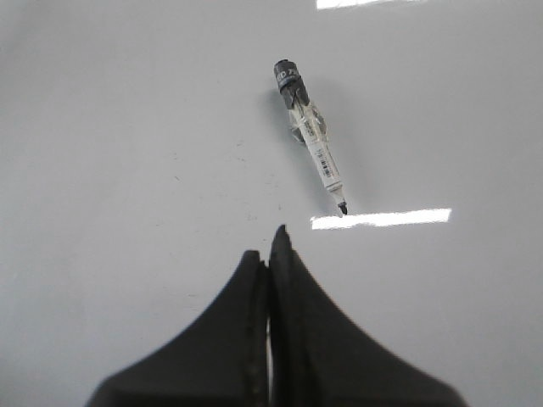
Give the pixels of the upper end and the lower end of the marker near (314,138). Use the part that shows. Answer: (281,60) and (346,214)
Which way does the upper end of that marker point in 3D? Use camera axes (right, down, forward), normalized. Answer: (-0.38, -0.92, 0.03)
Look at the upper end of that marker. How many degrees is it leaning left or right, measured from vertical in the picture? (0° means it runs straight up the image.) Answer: 23° left
